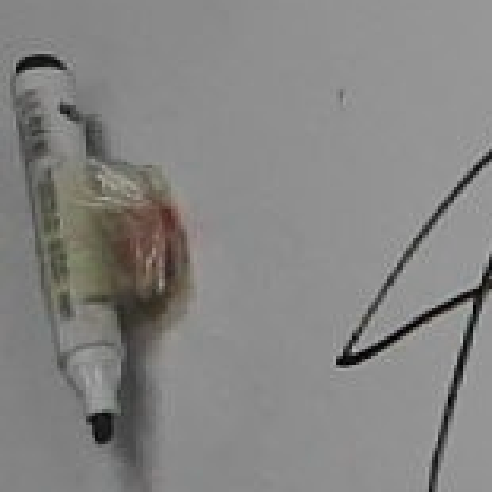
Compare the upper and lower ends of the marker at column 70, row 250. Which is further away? Upper
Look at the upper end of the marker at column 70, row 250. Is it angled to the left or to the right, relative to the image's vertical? Left
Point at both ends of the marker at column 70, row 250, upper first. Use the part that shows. column 33, row 55 and column 107, row 442
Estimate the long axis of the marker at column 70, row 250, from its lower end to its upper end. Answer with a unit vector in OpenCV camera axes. (-0.19, -0.80, 0.57)
